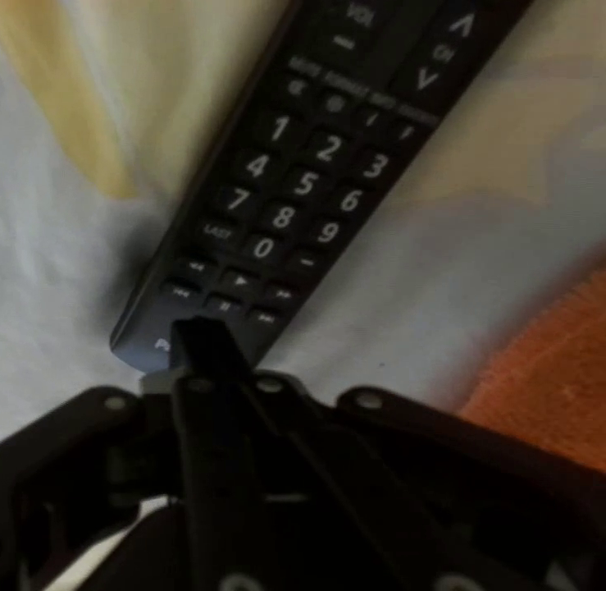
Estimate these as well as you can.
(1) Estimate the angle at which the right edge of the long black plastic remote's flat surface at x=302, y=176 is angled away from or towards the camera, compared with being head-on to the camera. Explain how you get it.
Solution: Normal (right, down, forward): [0.22, 0.54, -0.81]
Result: 15 degrees away from the camera.
